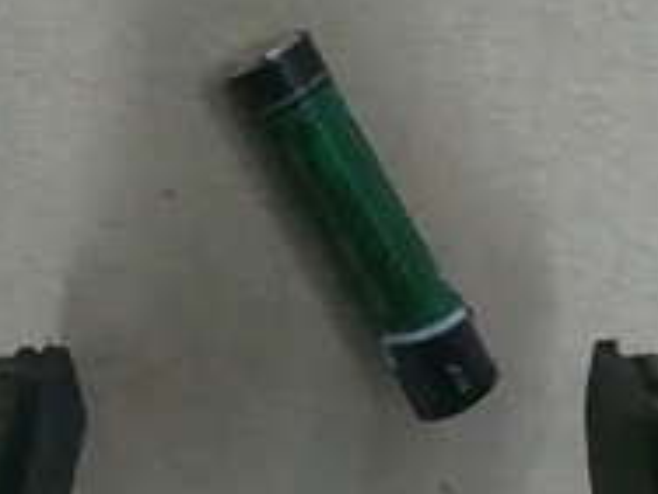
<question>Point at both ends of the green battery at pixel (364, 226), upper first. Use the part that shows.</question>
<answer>(267, 46) and (462, 409)</answer>
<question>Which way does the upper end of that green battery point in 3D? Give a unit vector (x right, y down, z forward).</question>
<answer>x=-0.46, y=-0.84, z=-0.28</answer>
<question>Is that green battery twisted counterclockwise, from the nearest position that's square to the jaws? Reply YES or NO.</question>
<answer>YES</answer>
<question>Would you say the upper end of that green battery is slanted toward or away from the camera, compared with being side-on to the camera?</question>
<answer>Toward.</answer>
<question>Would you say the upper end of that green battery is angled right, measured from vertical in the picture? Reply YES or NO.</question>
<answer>NO</answer>
